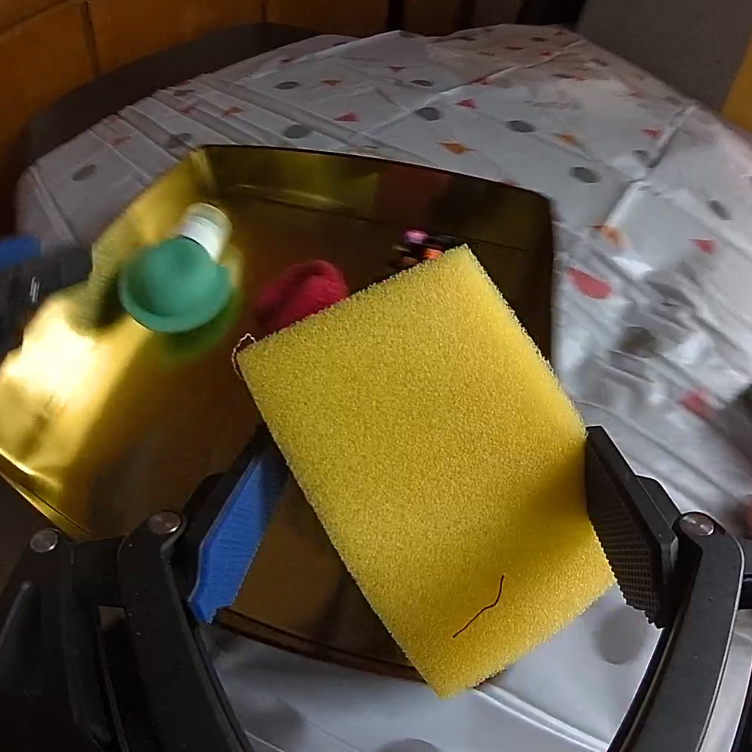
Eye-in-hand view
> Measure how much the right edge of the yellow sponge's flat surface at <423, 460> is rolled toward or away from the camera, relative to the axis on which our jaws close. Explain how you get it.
Normal (right, down, forward): [0.02, -0.20, -0.98]
Line between the fingertips: [0.99, 0.01, -0.11]
Result: Away by 8 degrees
